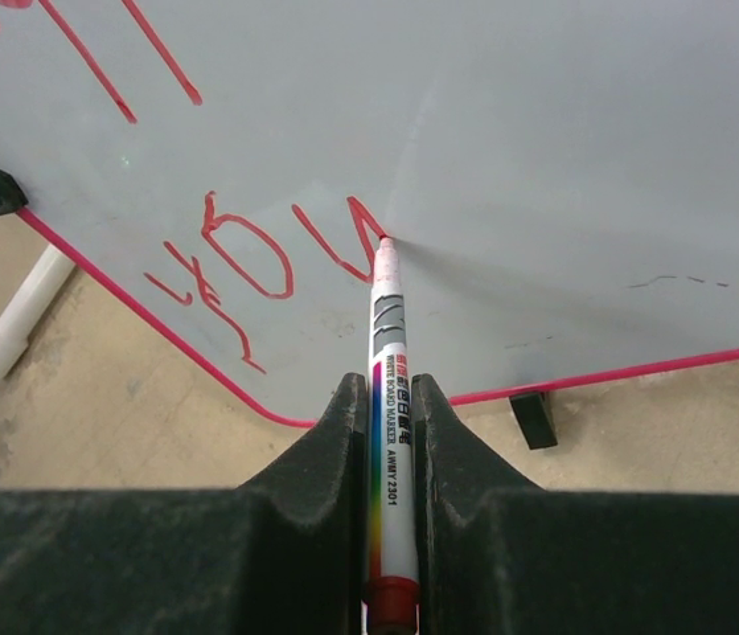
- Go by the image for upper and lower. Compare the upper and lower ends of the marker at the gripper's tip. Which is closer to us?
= lower
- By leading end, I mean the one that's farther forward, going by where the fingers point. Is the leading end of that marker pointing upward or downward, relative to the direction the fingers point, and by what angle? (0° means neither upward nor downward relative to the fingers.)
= 15° down
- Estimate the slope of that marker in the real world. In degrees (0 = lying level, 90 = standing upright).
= 34°
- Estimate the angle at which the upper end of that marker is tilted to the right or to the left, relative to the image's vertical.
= 1° left
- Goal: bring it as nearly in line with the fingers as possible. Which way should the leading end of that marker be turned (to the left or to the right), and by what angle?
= turn it 1° right
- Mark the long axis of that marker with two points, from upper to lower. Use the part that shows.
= <386, 238> and <392, 634>
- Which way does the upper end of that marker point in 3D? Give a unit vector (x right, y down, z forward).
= x=0.02, y=-0.51, z=0.86
